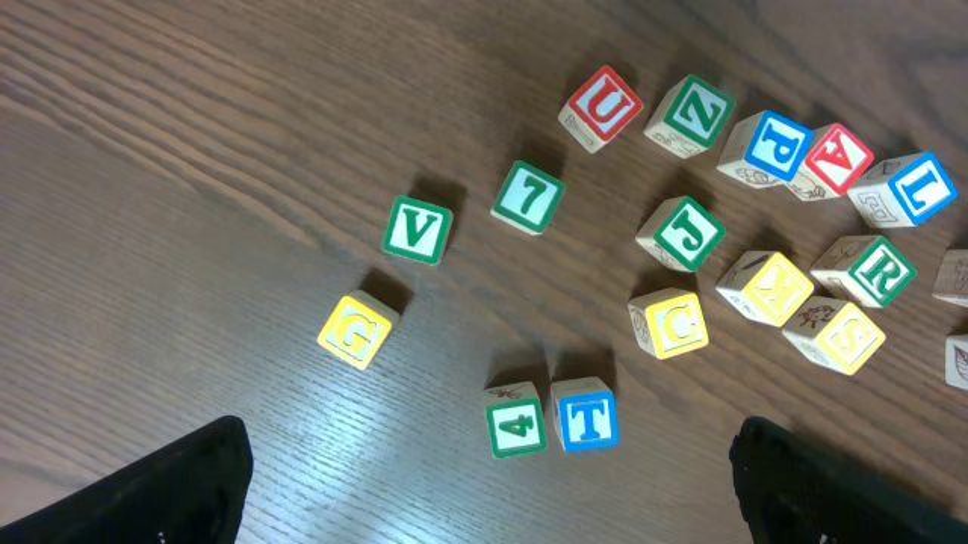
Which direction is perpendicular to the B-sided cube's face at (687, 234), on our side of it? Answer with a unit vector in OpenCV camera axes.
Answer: [-0.01, 0.06, -1.00]
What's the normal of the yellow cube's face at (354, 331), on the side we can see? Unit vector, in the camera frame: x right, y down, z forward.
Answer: [0.01, 0.07, -1.00]
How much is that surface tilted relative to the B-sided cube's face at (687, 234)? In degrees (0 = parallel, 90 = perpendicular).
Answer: 1°
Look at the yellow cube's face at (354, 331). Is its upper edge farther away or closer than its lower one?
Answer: Closer
